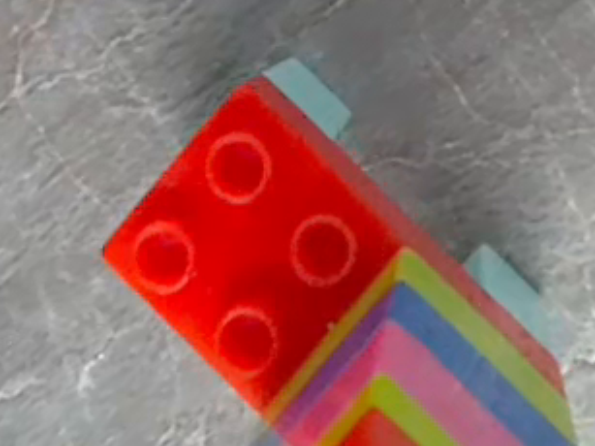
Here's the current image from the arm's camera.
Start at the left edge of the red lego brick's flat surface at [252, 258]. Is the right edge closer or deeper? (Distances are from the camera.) Closer
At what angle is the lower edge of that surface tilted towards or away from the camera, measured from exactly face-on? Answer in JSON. {"direction": "away", "degrees": 7}
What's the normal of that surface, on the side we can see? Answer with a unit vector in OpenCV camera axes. x=-0.13, y=0.10, z=-0.99
